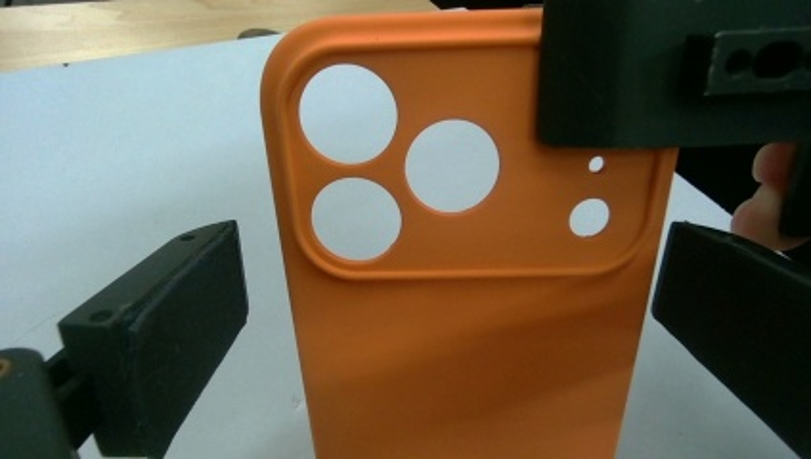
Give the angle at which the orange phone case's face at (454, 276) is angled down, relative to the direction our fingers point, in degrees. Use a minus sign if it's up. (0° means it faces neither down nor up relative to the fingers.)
6
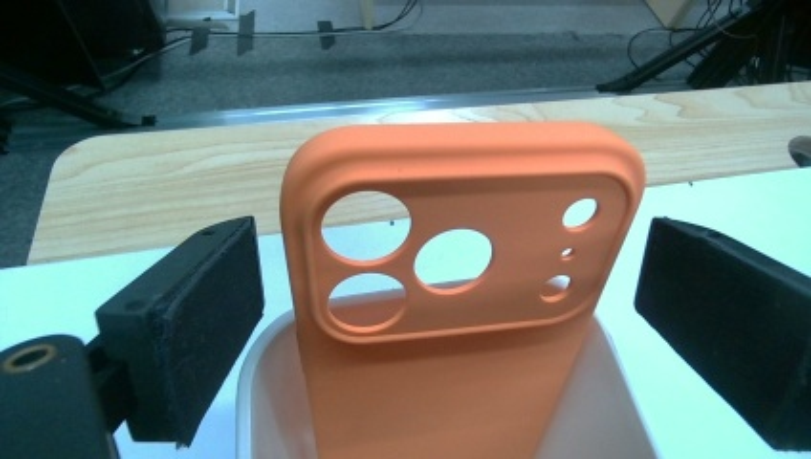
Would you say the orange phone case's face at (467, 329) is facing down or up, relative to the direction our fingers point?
Down
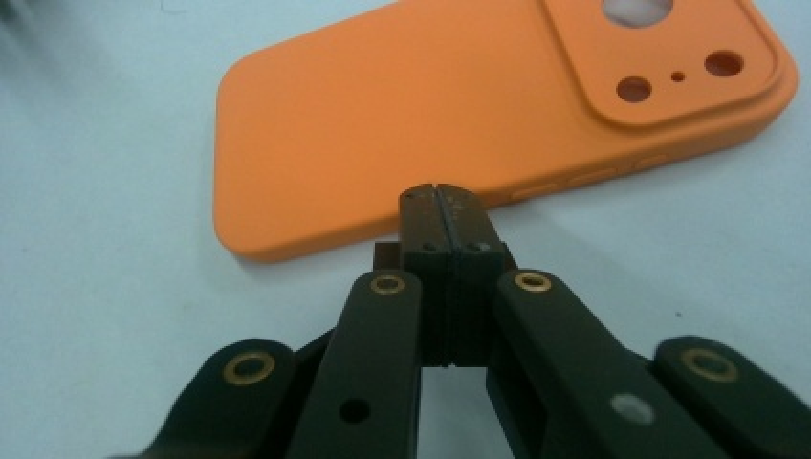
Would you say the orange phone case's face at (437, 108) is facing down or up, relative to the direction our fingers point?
Up
